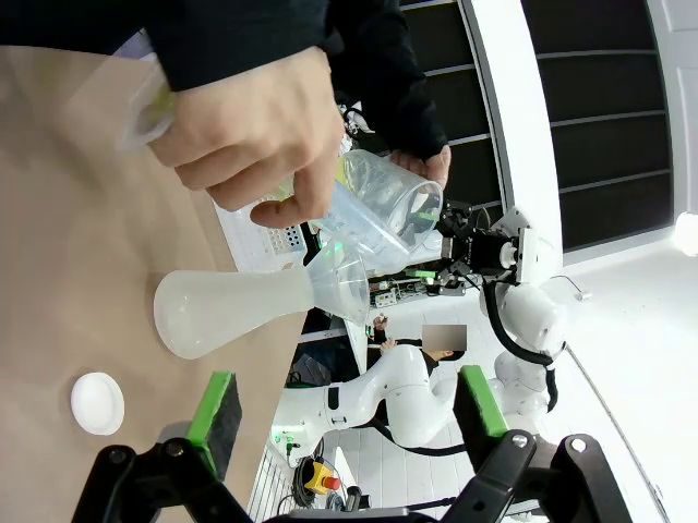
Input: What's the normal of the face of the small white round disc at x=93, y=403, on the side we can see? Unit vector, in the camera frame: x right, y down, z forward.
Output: x=0.96, y=-0.23, z=-0.17
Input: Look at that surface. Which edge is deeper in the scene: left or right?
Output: The right edge.
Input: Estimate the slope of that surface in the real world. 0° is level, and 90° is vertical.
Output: 1°.
